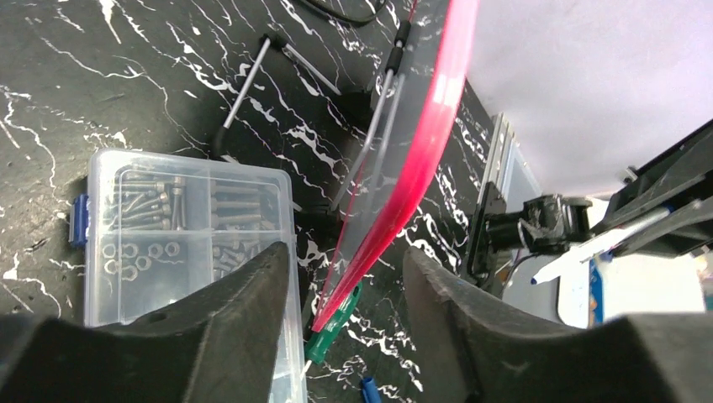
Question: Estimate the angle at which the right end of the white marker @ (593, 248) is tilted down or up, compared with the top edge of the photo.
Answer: 28° up

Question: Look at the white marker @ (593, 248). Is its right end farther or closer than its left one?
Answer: farther

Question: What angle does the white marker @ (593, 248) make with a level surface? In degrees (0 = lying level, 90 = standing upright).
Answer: 31°

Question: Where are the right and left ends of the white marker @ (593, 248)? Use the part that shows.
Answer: (667, 209) and (530, 281)

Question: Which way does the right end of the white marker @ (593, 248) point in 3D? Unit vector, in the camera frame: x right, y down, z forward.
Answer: (0.90, -0.34, 0.28)

